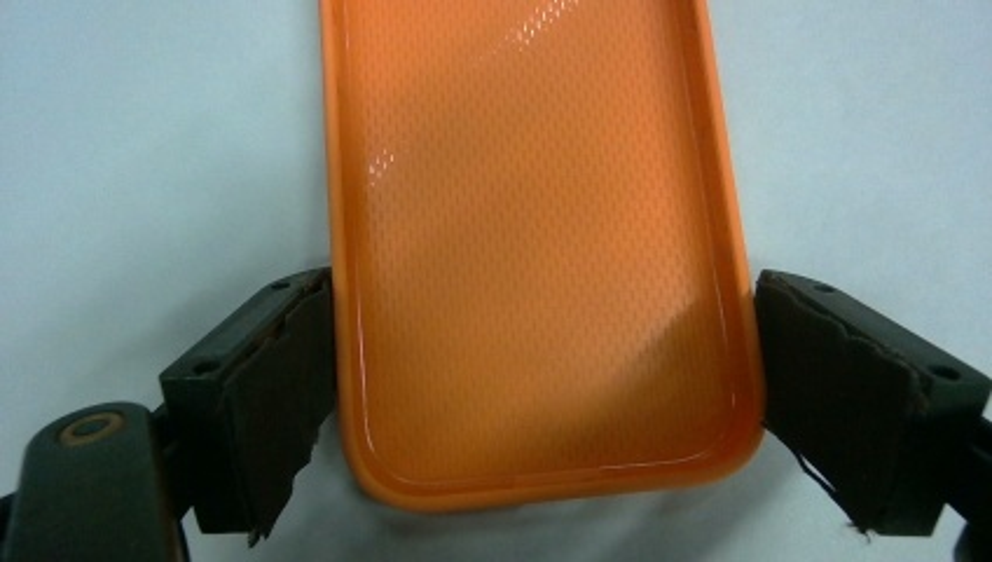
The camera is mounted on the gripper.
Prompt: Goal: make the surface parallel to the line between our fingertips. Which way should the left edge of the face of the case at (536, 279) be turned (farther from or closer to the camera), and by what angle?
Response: turn it 1° closer to the camera

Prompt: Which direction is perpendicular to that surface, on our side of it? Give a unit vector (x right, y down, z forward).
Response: (-0.02, -0.13, -0.99)

